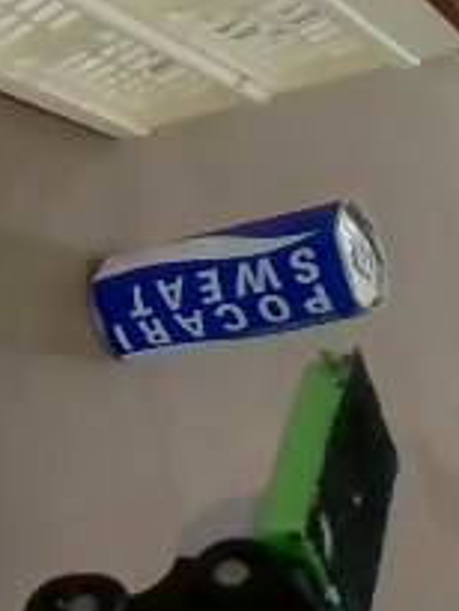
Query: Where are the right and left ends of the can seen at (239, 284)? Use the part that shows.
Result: (382, 250) and (95, 316)
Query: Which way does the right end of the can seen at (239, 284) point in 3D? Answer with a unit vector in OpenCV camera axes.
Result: [0.87, -0.20, -0.45]
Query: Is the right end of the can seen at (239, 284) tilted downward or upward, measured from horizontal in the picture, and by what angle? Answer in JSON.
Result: {"direction": "up", "degrees": 13}
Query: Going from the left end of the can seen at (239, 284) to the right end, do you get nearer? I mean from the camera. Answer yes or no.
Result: Yes.
